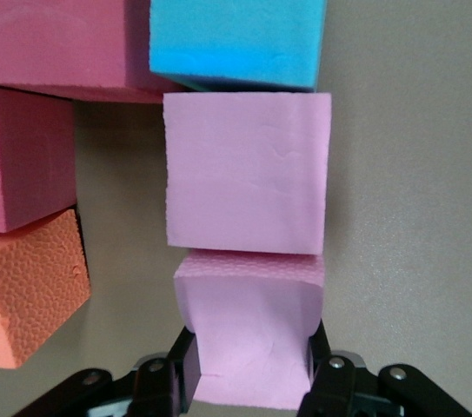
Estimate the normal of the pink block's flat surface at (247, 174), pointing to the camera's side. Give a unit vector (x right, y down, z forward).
(-0.21, 0.19, -0.96)
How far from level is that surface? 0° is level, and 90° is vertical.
1°.
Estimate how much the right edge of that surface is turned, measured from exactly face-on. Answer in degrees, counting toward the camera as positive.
10
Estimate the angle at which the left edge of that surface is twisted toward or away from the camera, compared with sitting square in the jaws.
6° away.
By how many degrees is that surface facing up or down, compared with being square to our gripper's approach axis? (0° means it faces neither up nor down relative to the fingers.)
4° down.
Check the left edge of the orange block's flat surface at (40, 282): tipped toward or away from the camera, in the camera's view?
Toward.
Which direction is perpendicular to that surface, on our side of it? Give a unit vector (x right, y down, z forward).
(0.98, 0.02, -0.19)
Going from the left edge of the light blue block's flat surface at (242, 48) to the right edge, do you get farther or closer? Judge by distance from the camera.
Closer.
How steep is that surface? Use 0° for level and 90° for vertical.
0°.
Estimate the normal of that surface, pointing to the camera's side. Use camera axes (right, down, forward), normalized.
(-0.21, 0.20, -0.96)
